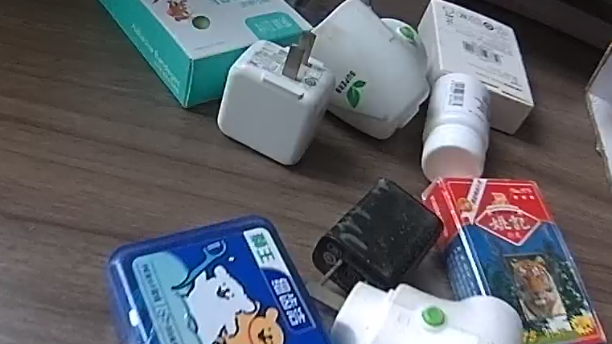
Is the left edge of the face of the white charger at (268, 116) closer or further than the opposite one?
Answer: further
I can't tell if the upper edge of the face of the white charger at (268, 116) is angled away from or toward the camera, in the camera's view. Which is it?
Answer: toward
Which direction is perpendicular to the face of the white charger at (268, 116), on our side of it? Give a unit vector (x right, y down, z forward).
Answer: x=-0.37, y=0.59, z=-0.72
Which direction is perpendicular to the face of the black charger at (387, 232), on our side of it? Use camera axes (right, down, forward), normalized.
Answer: x=0.26, y=-0.66, z=-0.70
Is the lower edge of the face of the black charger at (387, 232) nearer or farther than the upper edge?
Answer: nearer
